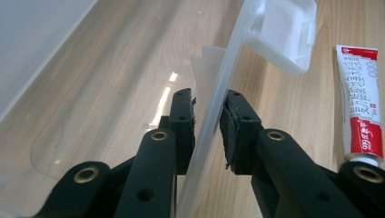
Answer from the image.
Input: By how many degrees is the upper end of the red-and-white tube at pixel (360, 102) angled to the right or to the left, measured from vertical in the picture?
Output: 4° left
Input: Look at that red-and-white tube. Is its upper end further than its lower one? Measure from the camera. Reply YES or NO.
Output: YES
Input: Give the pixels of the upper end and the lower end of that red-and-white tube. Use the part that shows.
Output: (355, 41) and (365, 164)
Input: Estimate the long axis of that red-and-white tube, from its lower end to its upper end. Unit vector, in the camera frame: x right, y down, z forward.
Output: [0.34, -0.81, 0.47]
